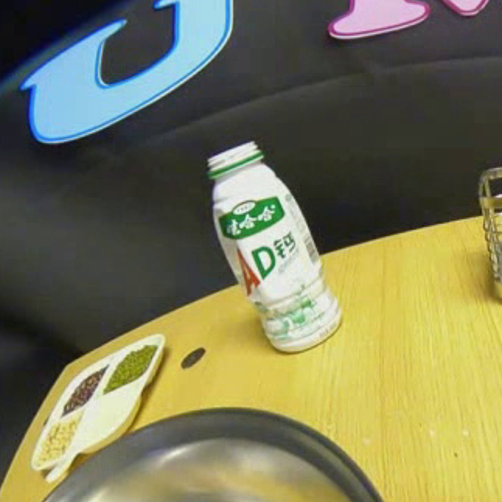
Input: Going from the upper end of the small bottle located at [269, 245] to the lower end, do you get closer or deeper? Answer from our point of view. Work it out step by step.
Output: Ends: lower [314, 344]; upper [232, 148]
Axis, upper to lower (right, down, forward): [0.41, 0.90, 0.17]
Result: deeper
